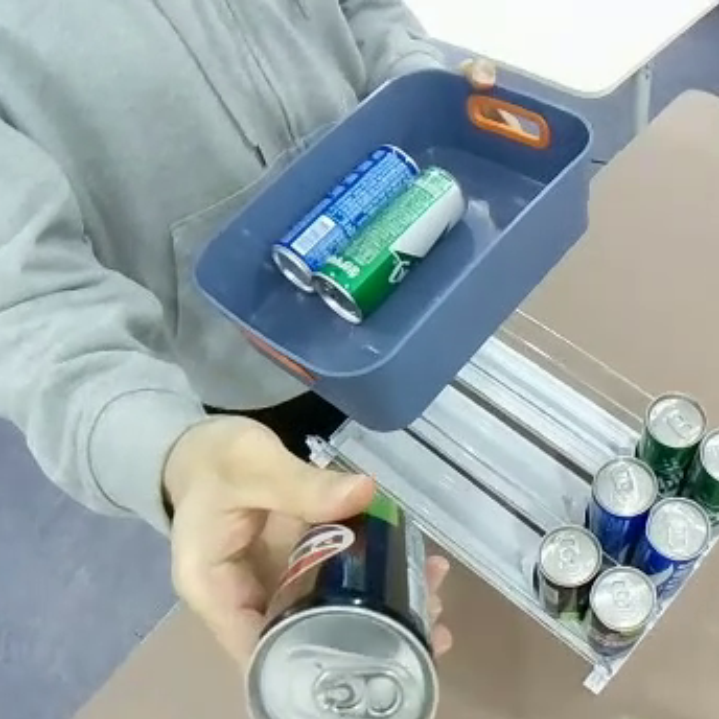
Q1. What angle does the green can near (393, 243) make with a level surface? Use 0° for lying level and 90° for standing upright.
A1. 2 deg

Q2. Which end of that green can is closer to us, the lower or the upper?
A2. the lower end

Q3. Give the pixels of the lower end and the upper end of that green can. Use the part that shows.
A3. (331, 309) and (455, 179)

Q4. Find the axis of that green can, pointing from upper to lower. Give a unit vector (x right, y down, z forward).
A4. [-0.64, 0.73, -0.25]

